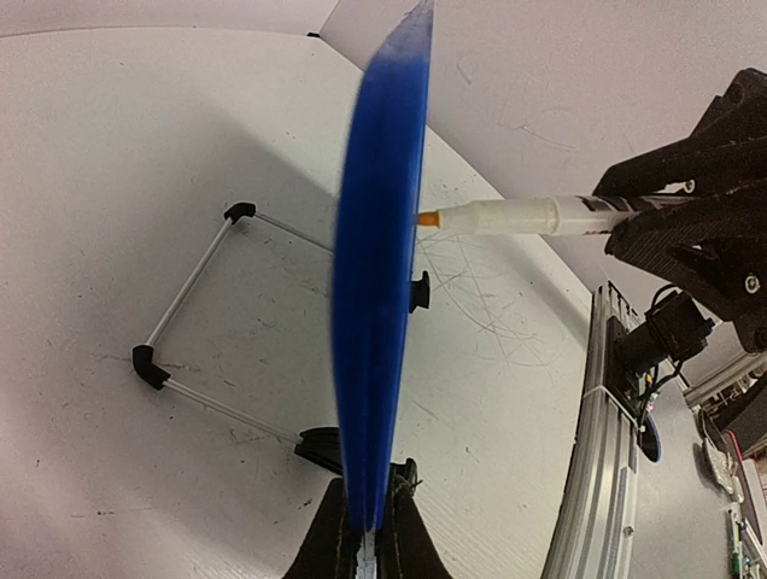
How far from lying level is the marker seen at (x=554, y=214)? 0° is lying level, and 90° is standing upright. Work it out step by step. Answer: Ends: right (x=689, y=206); left (x=419, y=226)
Axis, left to right (right, down, forward): [0.99, -0.11, 0.02]
Up: [0.54, -0.58, -0.61]
Result: 36 degrees
